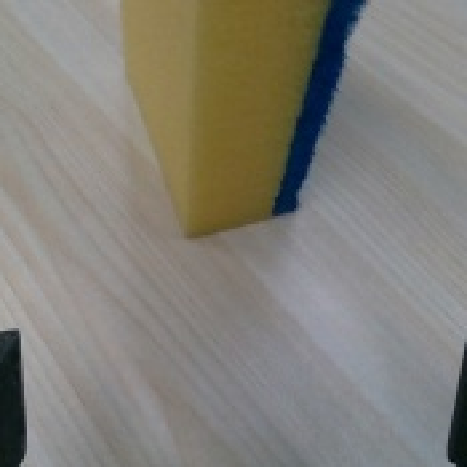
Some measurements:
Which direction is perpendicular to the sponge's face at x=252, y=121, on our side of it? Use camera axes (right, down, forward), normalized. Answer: x=0.28, y=0.80, z=-0.54
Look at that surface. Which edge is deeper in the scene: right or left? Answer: right
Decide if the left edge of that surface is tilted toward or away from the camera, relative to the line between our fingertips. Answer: toward
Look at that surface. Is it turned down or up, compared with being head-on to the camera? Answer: down
